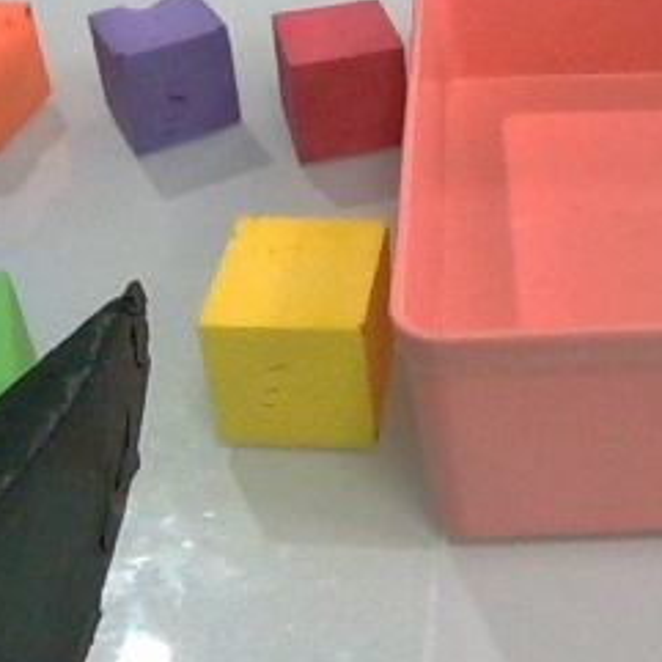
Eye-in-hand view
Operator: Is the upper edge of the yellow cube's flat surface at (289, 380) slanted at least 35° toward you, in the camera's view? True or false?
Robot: true
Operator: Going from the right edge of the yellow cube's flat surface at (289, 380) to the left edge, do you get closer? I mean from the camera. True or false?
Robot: false
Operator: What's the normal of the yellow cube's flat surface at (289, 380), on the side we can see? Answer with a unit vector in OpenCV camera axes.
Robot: (-0.18, 0.70, -0.69)
